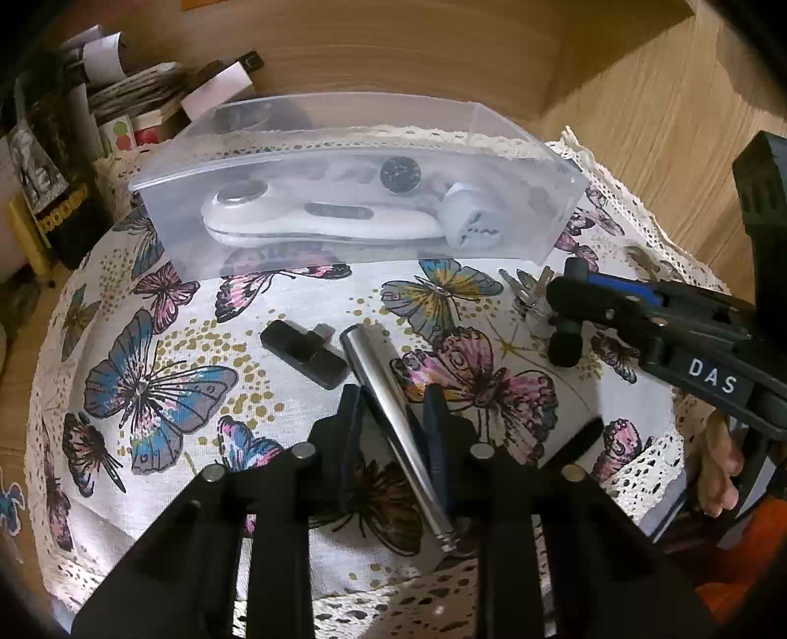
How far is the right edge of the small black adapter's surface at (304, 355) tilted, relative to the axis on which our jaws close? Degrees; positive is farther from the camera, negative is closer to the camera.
11
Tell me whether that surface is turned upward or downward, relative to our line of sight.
upward
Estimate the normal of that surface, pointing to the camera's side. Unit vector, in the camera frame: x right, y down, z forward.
[0.20, -0.58, -0.79]
